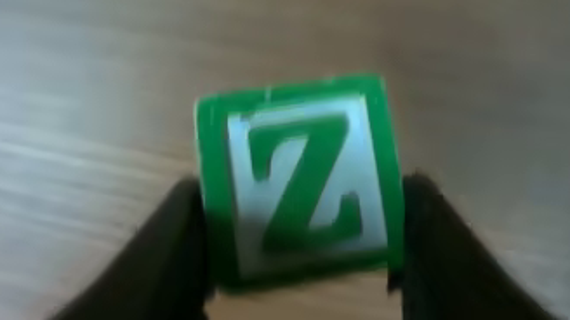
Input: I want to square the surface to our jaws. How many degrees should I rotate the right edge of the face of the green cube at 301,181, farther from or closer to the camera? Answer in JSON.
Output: {"turn": "closer", "degrees": 4}
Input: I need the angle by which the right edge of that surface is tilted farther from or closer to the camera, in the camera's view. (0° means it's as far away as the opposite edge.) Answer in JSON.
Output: {"direction": "farther", "degrees": 4}
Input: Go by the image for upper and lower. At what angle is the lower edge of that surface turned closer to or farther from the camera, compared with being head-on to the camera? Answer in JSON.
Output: {"direction": "farther", "degrees": 4}
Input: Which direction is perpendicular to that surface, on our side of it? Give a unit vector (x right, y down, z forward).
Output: x=0.04, y=0.04, z=-1.00
